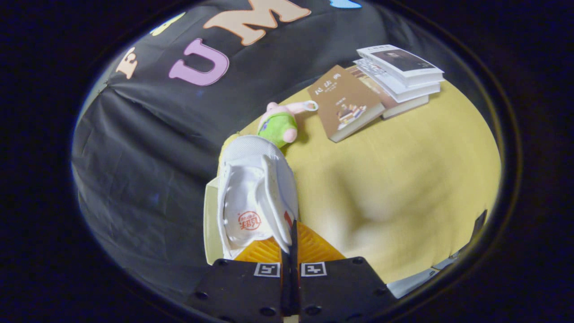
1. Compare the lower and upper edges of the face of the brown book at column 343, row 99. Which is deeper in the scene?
Upper
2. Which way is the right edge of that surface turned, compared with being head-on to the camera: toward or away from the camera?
Toward
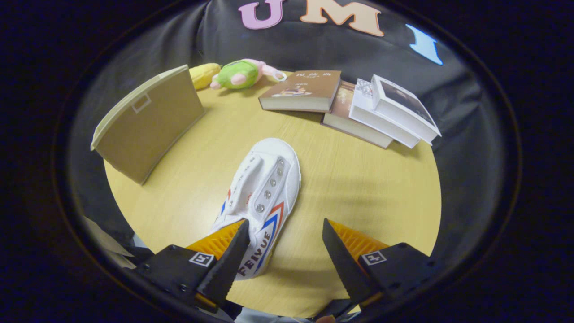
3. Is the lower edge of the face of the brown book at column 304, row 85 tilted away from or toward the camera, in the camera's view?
Toward
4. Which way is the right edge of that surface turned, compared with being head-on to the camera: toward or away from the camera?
Toward
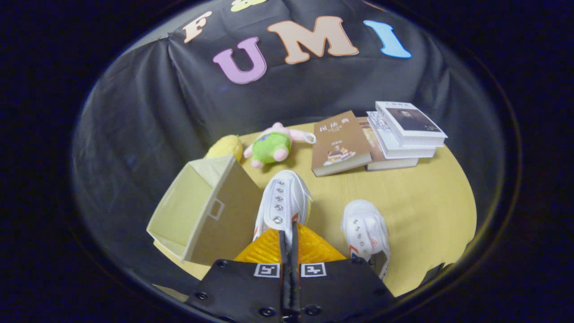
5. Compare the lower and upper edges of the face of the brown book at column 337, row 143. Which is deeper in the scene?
Upper
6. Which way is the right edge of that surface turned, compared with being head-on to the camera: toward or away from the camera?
Toward
